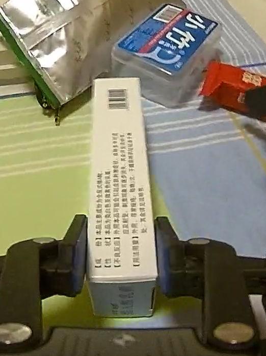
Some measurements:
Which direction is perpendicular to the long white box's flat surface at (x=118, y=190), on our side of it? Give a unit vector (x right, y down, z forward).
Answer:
[-0.01, -0.66, -0.75]
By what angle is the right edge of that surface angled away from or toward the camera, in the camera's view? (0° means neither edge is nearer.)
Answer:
2 degrees toward the camera
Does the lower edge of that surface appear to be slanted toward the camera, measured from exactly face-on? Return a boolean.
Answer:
true
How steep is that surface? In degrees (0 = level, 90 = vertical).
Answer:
5 degrees
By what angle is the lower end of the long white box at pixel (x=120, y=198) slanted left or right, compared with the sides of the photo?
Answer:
2 degrees right
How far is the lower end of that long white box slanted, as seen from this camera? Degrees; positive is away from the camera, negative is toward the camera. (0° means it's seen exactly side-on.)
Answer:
-42
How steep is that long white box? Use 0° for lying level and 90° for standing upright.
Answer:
3 degrees
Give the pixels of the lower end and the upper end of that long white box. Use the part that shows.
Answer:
(x=123, y=317) and (x=116, y=77)
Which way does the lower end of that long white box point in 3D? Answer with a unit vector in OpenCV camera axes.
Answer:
[0.05, 0.76, -0.65]
